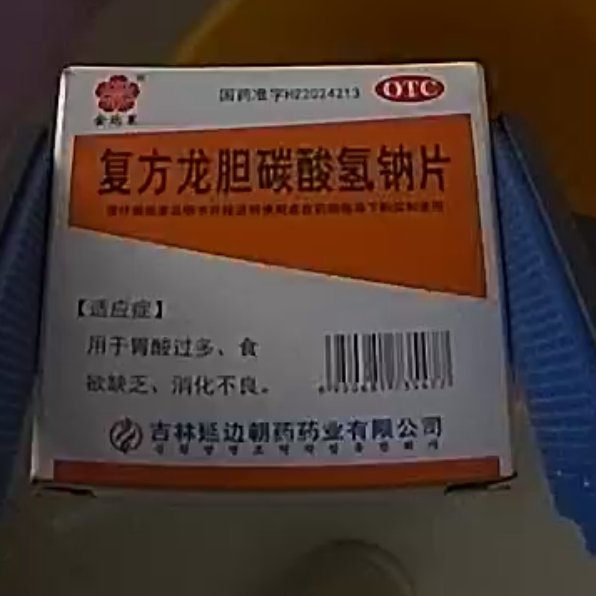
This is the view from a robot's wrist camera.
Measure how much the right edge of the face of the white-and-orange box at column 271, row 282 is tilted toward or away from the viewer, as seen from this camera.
Toward the viewer by 3 degrees
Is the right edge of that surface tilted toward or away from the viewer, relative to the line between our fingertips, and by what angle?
Toward the viewer by 2 degrees
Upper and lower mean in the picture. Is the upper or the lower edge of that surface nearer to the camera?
The lower edge
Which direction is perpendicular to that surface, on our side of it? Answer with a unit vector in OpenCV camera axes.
[-0.02, -0.24, -0.97]
